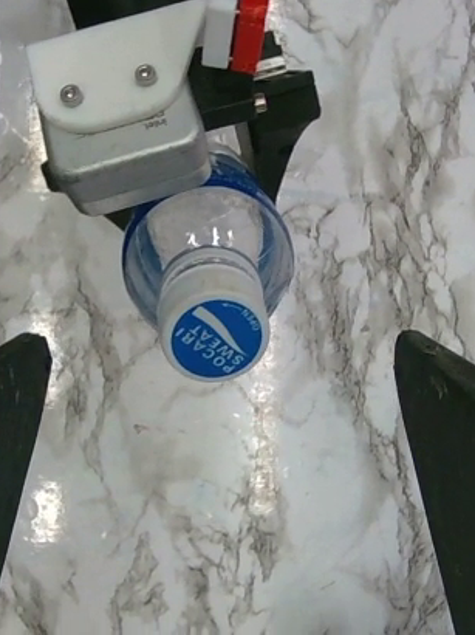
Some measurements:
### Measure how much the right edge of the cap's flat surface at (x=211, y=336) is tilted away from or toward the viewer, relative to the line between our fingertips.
6 deg away

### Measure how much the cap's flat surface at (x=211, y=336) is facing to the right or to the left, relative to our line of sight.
5 deg right

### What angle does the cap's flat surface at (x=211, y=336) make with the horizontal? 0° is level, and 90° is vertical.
23 deg

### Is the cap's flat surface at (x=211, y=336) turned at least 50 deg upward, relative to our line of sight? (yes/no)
No

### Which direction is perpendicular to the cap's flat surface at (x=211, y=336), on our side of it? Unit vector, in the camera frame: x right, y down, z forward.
(0.10, 0.52, -0.85)

